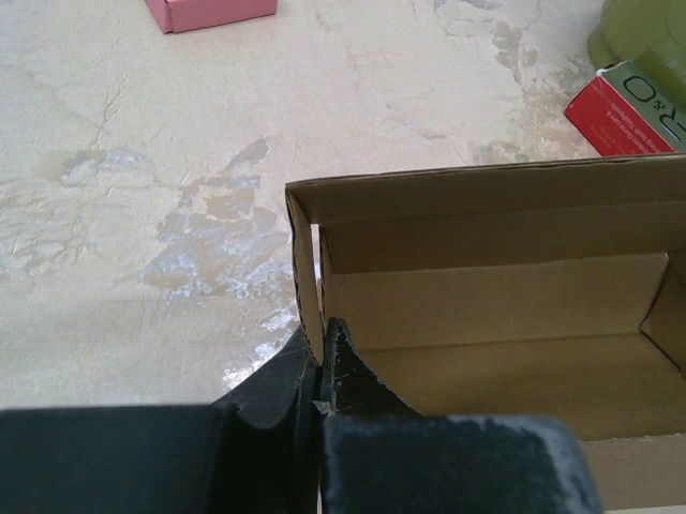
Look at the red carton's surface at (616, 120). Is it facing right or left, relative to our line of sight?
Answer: left
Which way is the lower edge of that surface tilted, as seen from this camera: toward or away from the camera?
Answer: away
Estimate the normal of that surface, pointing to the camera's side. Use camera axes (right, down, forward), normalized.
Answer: x=-0.80, y=0.43, z=-0.43
